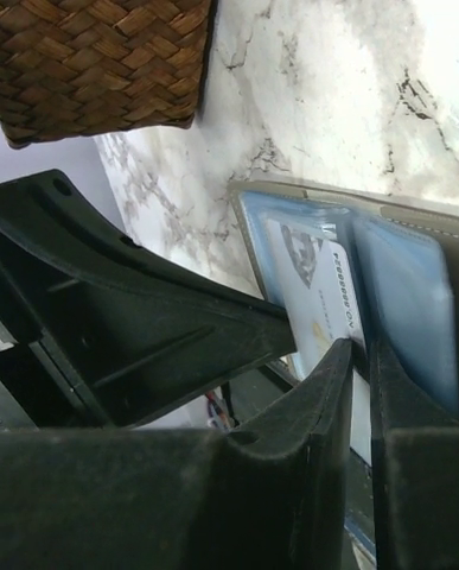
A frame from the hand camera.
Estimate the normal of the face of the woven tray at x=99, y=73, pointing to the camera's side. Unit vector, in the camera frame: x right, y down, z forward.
[0.36, 0.90, -0.25]

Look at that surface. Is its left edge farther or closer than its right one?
Closer.

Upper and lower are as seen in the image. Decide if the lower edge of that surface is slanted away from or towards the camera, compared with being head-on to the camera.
Away.

